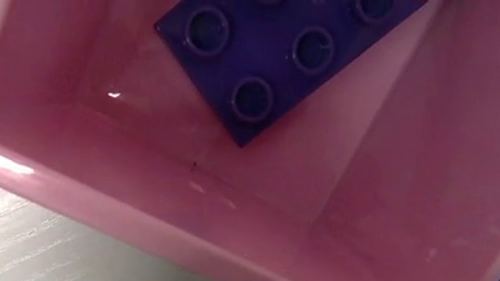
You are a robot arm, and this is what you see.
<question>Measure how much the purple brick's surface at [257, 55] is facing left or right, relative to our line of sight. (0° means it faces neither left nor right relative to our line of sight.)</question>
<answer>6° right</answer>
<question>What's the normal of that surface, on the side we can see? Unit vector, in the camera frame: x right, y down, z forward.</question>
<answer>x=0.09, y=0.09, z=-0.99</answer>
